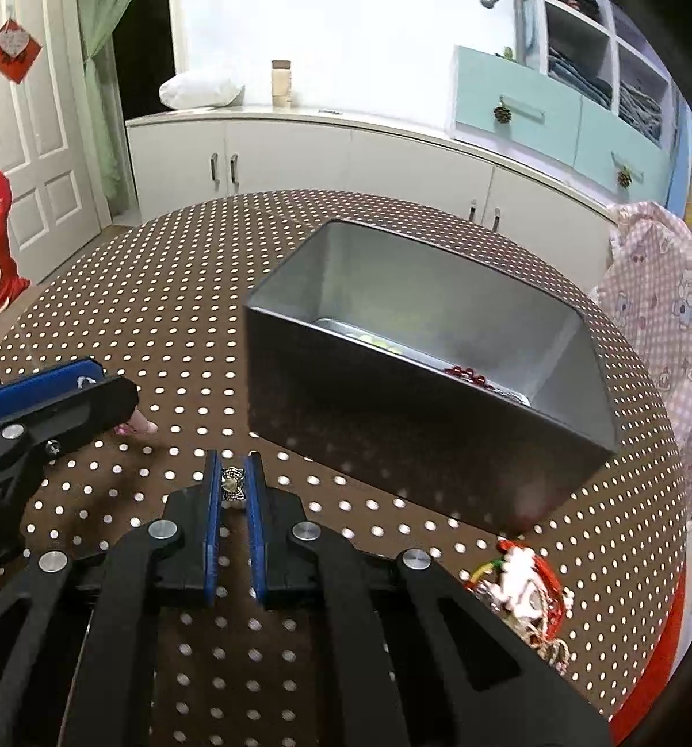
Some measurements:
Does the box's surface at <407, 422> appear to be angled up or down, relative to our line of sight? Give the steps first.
Normal (right, down, forward): [-0.32, 0.62, -0.71]
Result: down
